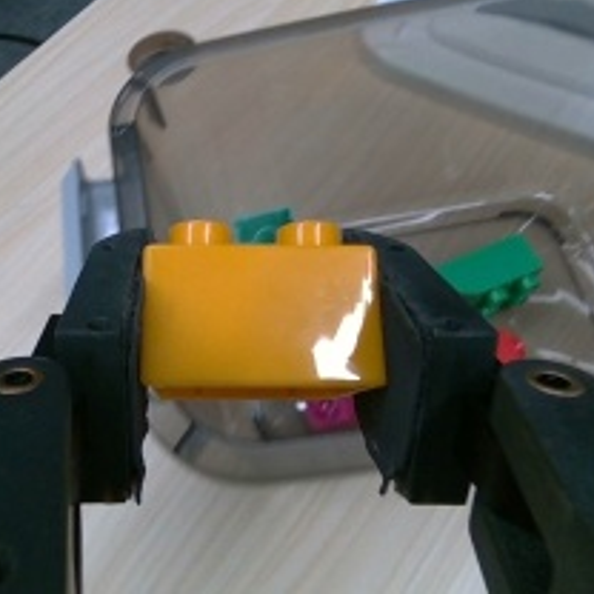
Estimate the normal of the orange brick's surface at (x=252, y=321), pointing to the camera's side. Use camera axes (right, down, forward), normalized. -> x=0.16, y=-0.22, z=-0.96
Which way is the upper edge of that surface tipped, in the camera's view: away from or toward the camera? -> away from the camera
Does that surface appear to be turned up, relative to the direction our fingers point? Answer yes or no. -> yes
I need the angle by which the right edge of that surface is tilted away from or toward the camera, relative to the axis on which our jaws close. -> 0°
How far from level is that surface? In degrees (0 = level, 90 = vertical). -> 15°
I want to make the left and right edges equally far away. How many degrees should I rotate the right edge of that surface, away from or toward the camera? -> turn it toward the camera by 5°
